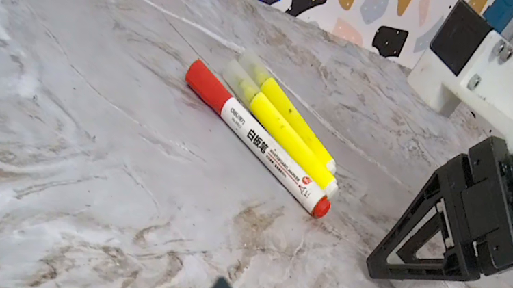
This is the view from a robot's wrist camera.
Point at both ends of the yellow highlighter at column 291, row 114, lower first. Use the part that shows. column 335, row 170 and column 242, row 52
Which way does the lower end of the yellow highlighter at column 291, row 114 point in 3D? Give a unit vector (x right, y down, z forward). [0.55, 0.59, -0.59]
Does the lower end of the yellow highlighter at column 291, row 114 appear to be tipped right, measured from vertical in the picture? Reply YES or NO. YES
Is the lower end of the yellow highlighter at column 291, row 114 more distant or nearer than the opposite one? Nearer.
